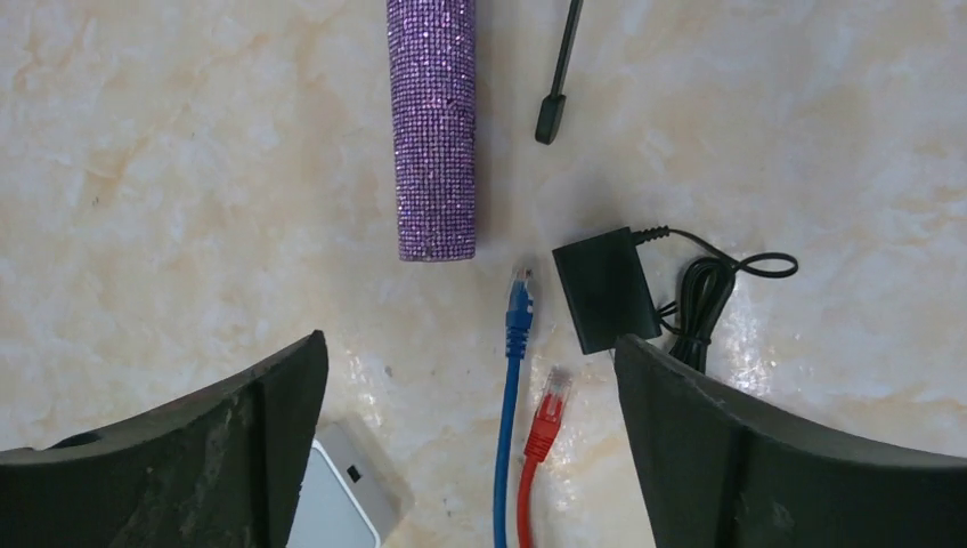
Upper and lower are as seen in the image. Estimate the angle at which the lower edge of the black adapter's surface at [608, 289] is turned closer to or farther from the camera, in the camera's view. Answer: farther from the camera by 8 degrees
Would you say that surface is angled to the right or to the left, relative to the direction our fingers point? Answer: to the left
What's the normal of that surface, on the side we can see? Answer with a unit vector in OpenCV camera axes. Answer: (-0.24, 0.10, -0.97)
